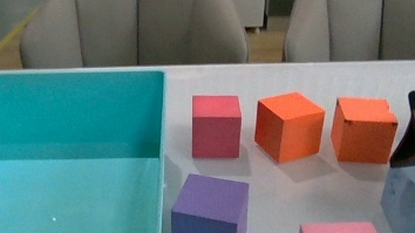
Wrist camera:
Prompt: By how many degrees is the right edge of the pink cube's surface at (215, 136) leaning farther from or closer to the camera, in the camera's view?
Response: 3 degrees farther from the camera

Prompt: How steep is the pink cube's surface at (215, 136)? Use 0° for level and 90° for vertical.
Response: 88 degrees

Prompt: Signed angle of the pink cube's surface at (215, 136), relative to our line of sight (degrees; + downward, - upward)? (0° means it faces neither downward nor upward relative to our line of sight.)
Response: 32

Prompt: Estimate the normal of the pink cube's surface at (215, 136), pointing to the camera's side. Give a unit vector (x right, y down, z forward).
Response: [0.04, 0.49, -0.87]

